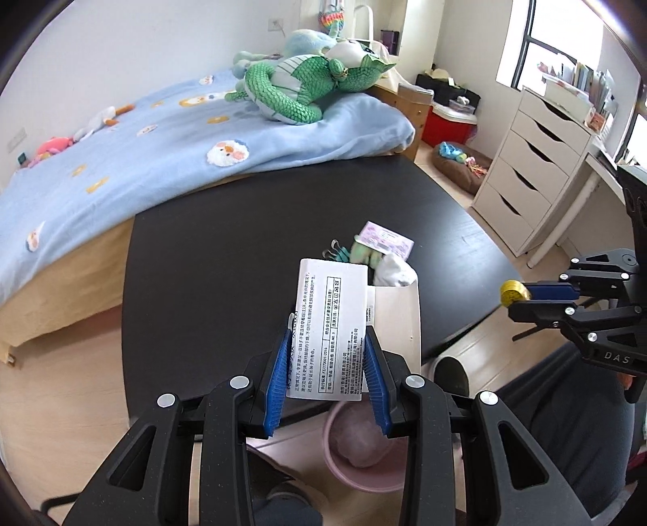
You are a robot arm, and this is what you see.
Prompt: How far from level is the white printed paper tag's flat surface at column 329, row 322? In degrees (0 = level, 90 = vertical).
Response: 16°

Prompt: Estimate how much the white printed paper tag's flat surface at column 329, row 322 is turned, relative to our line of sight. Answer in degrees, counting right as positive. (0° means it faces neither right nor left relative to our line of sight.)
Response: 14

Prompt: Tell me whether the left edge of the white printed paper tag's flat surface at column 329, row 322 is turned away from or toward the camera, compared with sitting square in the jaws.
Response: toward

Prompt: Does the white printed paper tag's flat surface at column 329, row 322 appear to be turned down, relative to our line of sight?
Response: no

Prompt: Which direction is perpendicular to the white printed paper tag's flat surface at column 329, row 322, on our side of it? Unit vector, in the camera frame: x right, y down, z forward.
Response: (0.22, -0.41, -0.88)

